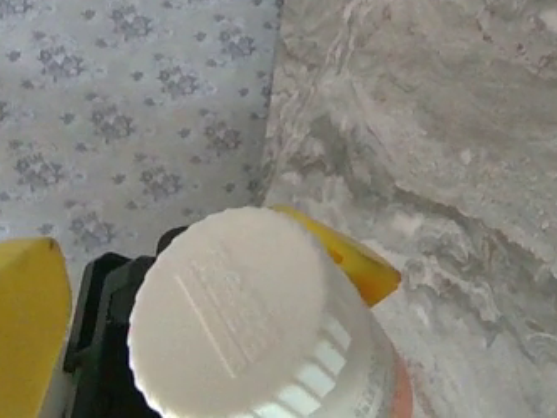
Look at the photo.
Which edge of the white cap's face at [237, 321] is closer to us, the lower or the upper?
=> The lower edge
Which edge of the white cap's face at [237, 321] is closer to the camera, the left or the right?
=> The right edge
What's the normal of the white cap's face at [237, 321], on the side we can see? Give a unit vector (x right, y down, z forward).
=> x=-0.27, y=-0.42, z=-0.87
